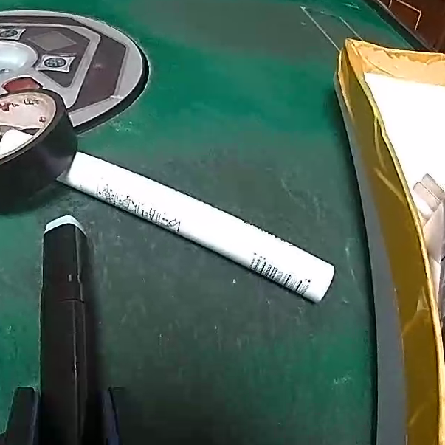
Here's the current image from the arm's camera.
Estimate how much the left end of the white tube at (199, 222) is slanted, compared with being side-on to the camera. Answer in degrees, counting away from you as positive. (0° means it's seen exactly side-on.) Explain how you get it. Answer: Ends: left (66, 164); right (328, 288)
Axis, right to left (right, down, forward): [-0.90, -0.42, 0.13]
Result: 11
